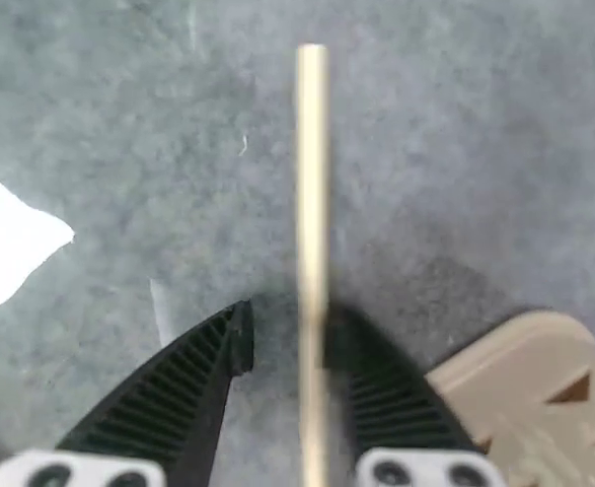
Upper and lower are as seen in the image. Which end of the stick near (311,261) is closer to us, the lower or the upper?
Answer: The upper end
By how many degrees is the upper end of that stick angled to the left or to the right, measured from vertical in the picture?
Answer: 0°
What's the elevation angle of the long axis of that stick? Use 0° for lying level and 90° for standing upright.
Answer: 0°
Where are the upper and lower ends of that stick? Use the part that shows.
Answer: (310,44) and (313,486)
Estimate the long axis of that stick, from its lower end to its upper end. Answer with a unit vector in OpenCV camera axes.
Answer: (-0.01, -0.99, -0.15)
